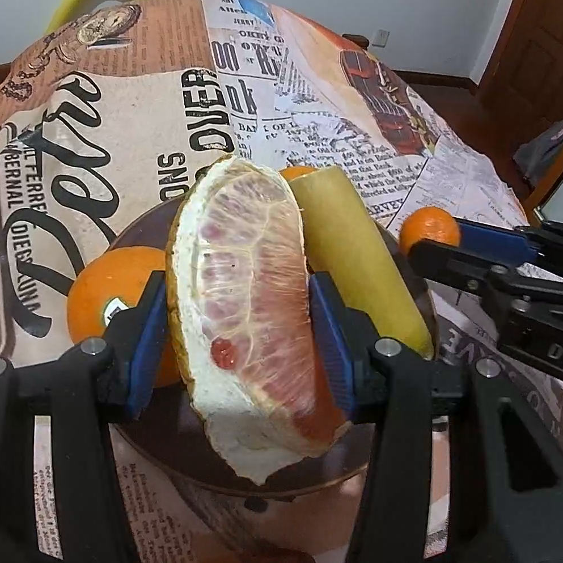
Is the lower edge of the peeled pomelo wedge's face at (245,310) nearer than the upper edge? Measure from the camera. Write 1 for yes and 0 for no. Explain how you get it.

Normal (right, down, forward): [0.43, -0.31, -0.85]
Result: 1

